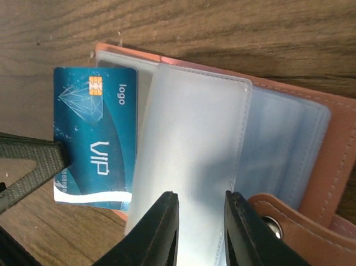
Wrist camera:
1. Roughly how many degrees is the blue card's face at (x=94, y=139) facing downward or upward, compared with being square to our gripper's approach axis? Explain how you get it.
Normal (right, down, forward): x=-0.29, y=0.16, z=-0.94
Fingers: x=0.09, y=-0.47, z=0.88
Result: up by 19°
